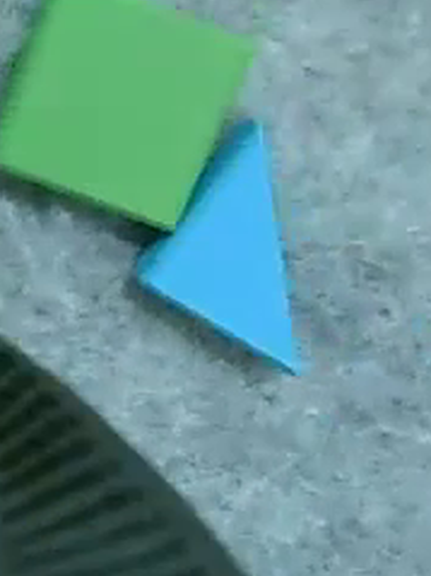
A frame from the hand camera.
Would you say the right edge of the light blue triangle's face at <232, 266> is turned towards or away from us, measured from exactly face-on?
away from us
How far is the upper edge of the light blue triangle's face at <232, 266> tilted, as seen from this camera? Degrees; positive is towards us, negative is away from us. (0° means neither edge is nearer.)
17
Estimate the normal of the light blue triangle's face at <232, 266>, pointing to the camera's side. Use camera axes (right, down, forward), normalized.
(0.30, 0.29, -0.91)
